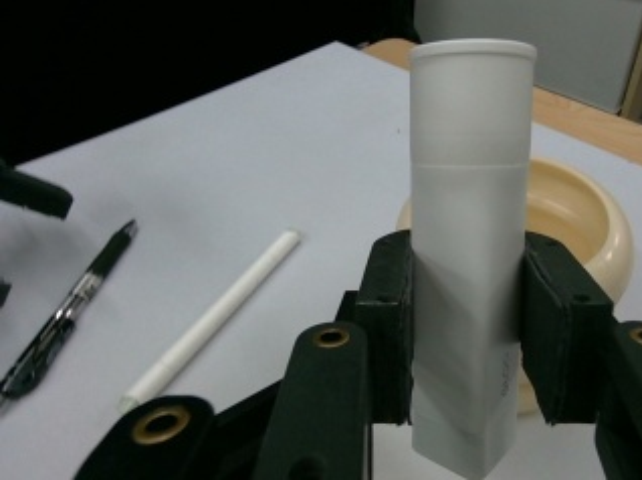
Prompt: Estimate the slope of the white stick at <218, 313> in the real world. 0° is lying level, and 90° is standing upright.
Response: 0°

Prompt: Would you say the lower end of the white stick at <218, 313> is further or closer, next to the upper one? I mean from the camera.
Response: closer

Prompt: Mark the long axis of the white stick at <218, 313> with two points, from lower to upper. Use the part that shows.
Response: <124, 413> and <296, 231>

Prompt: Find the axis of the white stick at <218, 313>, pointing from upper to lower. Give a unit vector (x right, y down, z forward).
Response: [-0.57, 0.66, -0.49]

